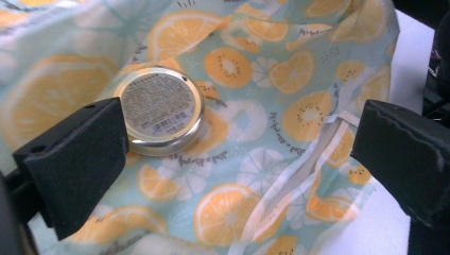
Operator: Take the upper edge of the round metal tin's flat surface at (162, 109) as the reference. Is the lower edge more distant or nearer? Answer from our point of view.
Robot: Nearer.
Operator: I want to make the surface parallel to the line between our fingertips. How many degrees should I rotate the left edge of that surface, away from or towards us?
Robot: Turn it away from us by 12 degrees.
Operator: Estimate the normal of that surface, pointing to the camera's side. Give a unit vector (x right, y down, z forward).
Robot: [0.21, -0.42, -0.88]
